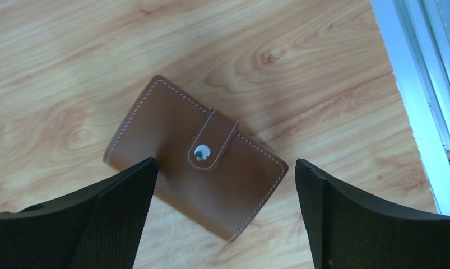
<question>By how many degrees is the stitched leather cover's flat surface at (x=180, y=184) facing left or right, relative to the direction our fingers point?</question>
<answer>left by 1°</answer>
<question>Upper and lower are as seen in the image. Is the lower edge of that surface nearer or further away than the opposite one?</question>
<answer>further away</answer>
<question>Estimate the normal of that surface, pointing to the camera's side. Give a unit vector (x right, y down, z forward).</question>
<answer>x=-0.06, y=0.12, z=-0.99</answer>
